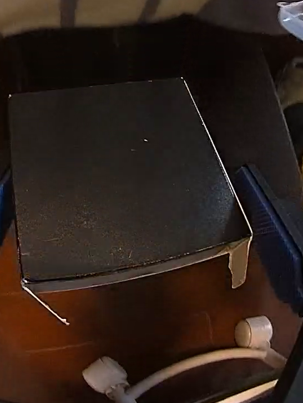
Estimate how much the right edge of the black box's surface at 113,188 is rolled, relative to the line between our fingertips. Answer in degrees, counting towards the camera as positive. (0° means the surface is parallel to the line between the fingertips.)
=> -3
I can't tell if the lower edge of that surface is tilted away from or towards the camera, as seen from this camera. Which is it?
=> towards the camera
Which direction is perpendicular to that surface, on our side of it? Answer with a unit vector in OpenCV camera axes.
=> [0.13, -0.38, -0.92]
